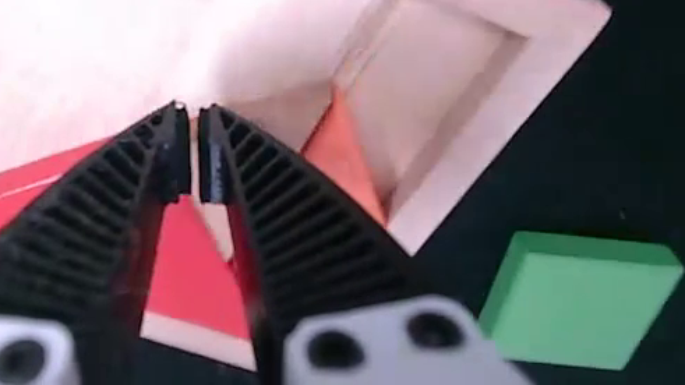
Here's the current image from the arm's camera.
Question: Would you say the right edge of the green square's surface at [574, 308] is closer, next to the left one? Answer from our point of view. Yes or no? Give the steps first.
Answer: Normal (right, down, forward): [0.12, 0.64, -0.76]
Result: No

